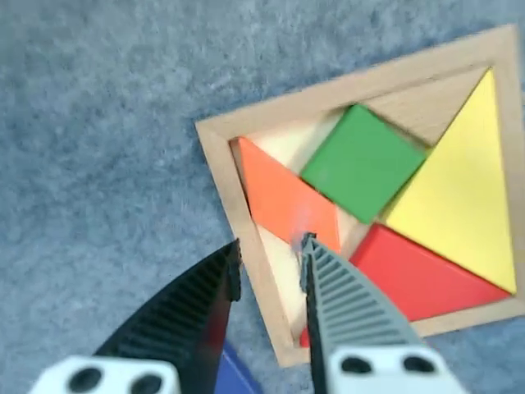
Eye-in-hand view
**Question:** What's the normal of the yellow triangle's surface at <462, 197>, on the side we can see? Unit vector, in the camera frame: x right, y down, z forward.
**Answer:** [-0.01, 0.30, -0.96]

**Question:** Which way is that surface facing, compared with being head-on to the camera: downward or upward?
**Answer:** down

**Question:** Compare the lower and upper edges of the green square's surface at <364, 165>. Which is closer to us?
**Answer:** the upper edge

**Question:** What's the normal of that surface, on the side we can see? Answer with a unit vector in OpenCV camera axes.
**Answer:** [-0.06, 0.32, -0.95]

